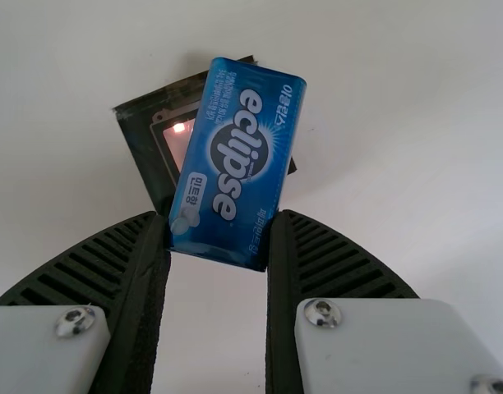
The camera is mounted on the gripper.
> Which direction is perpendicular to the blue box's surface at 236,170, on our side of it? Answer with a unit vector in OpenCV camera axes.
(0.07, -0.03, -1.00)
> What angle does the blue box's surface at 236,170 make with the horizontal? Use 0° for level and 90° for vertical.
9°
